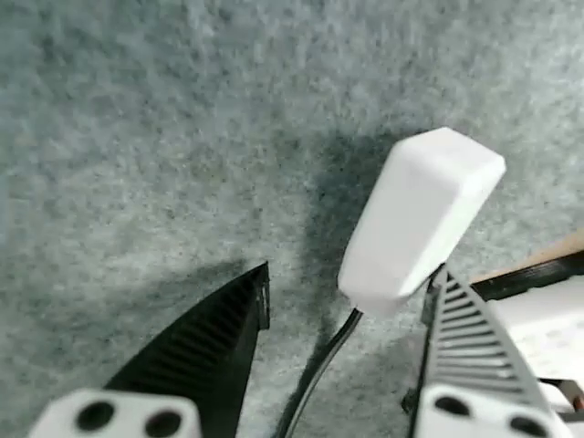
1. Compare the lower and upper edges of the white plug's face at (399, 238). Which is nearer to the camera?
upper
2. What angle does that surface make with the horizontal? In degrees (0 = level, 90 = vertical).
48 degrees
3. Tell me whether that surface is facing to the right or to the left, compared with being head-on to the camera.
left
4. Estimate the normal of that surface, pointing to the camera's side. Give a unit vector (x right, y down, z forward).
[-0.66, 0.44, -0.61]
